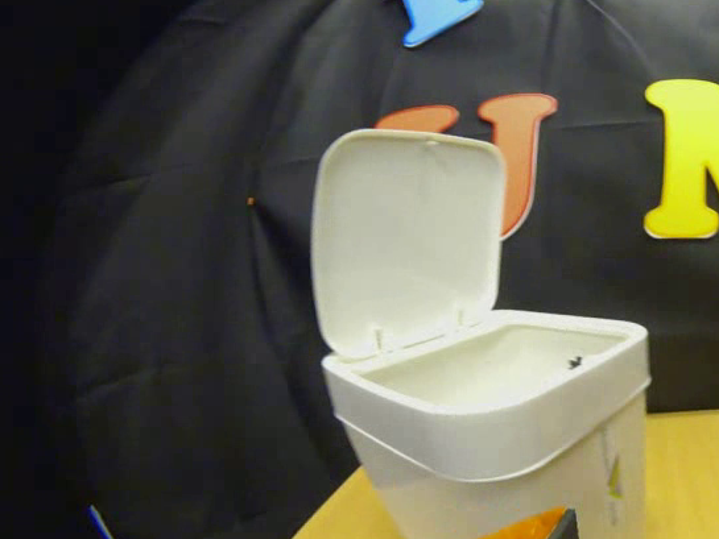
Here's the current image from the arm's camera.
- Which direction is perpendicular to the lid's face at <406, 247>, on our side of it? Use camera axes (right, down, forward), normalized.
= (0.47, 0.09, -0.88)
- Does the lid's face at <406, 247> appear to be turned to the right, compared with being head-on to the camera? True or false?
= True
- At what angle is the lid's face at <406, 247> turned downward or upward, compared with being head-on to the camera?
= Down by 4°
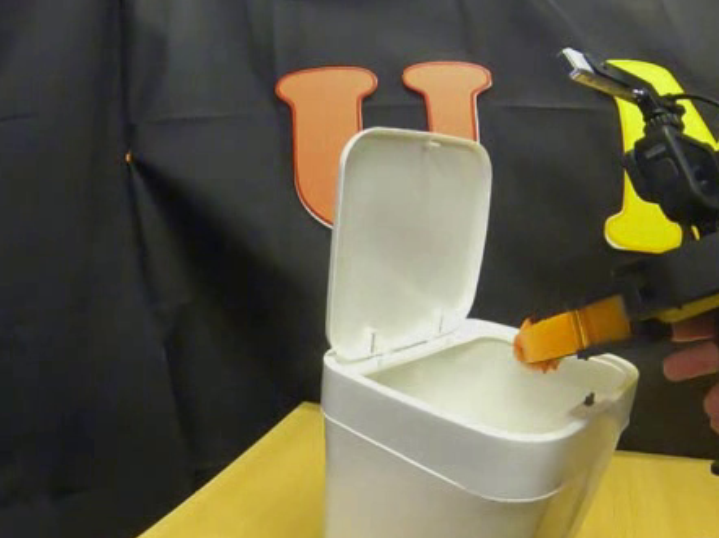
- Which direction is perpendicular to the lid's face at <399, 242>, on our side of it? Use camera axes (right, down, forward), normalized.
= (0.71, 0.22, -0.66)
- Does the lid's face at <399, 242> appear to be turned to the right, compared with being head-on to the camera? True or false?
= True
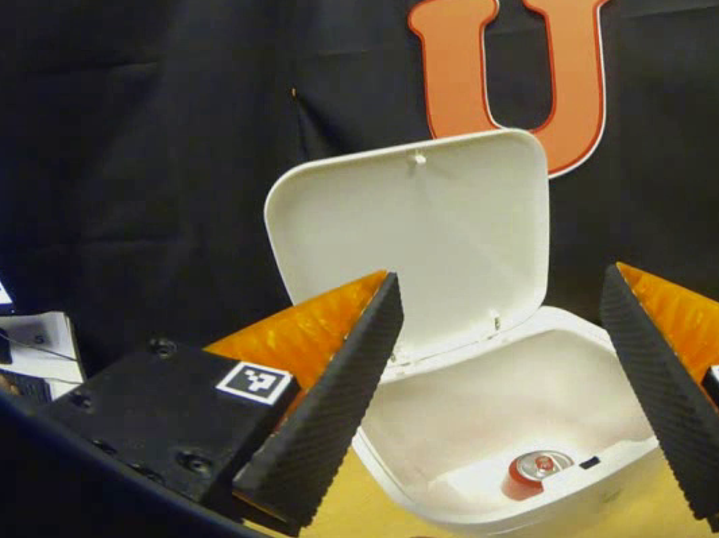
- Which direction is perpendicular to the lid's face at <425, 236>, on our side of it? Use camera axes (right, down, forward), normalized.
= (0.28, 0.51, -0.81)
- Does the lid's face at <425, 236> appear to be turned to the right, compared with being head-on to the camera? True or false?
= True
